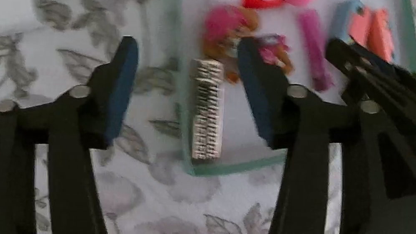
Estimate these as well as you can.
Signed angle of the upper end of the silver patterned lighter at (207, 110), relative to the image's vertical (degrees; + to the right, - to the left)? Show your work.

Ends: upper (208, 59); lower (204, 161)
Result: 2

